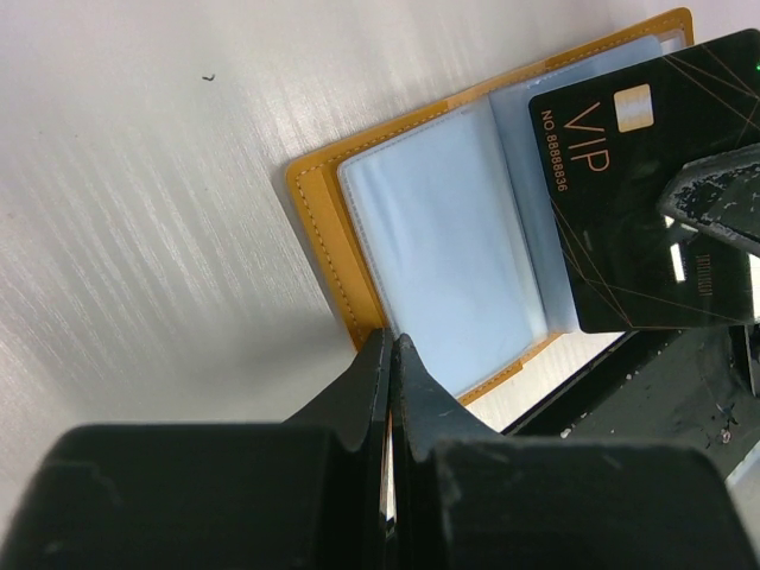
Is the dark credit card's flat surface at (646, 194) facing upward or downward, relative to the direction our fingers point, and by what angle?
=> 17 deg upward
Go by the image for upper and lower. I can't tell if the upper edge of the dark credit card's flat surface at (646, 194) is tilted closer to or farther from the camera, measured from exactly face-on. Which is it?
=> closer to the camera
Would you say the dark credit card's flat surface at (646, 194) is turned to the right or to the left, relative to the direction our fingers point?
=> to the left
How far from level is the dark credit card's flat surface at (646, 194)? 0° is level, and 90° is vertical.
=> 62 deg
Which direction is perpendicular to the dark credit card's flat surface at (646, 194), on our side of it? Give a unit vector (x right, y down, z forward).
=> x=-0.52, y=0.47, z=-0.71
